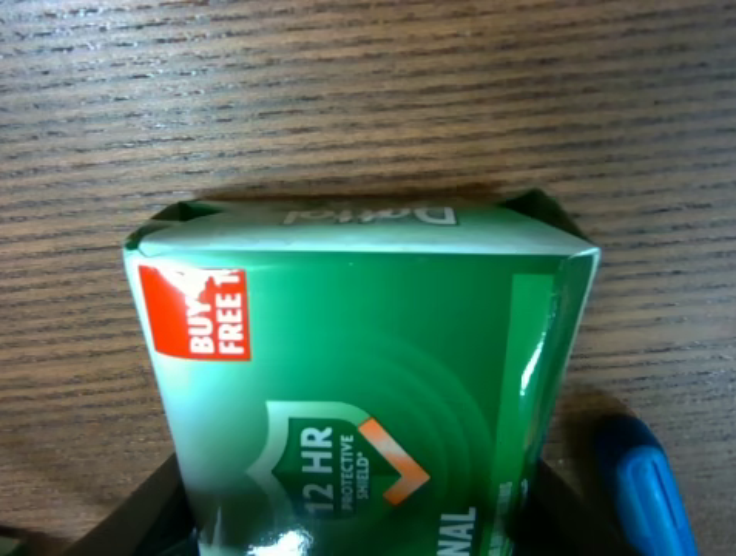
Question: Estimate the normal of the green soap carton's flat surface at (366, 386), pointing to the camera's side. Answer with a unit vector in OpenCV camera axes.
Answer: [-0.01, 0.37, -0.93]

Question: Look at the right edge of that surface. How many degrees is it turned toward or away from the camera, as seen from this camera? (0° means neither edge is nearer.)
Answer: 1° toward the camera.

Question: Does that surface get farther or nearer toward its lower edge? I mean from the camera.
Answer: Farther.

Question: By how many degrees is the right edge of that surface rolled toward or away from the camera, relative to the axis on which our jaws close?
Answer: 2° toward the camera.

